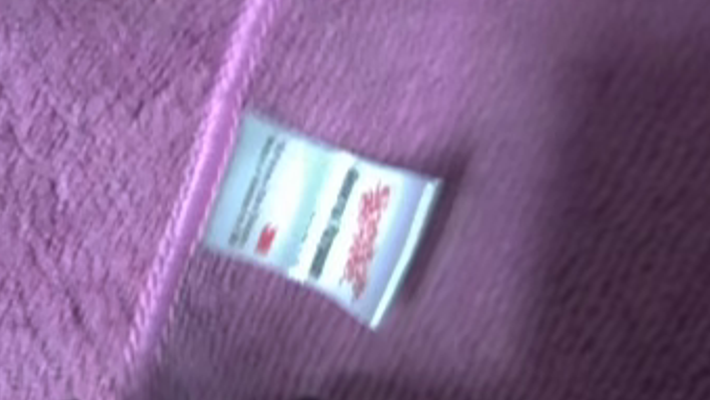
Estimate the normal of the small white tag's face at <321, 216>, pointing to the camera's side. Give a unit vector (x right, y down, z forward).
x=0.22, y=0.05, z=-0.97
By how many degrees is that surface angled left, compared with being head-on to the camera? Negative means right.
-10
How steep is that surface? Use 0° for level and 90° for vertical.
2°
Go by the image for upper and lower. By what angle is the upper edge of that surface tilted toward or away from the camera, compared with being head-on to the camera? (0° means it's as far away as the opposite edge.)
toward the camera by 4°
